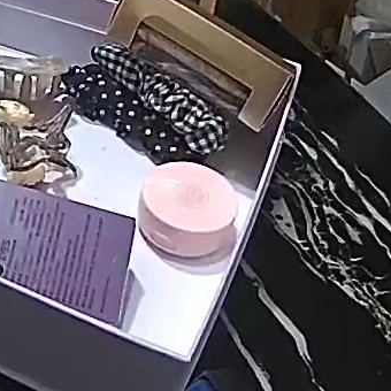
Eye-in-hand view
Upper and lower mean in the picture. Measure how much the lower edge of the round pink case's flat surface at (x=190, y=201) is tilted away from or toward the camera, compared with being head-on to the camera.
45° toward
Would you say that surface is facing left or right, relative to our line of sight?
Right
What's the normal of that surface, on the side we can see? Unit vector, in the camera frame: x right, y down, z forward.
(0.19, -0.70, -0.69)
